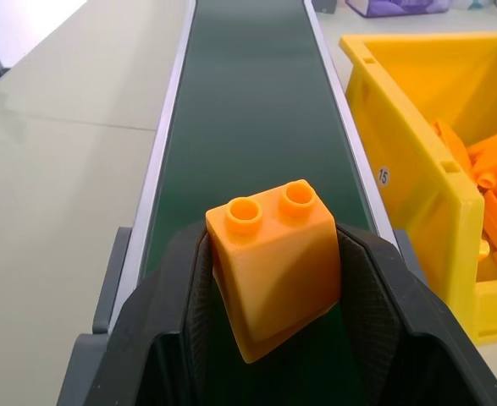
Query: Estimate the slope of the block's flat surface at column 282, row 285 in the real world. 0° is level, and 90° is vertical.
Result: 60°
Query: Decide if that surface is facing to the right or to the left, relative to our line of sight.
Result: right
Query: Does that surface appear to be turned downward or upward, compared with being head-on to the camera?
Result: down
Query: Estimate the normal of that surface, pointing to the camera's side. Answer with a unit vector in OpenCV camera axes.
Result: x=0.37, y=0.30, z=-0.88
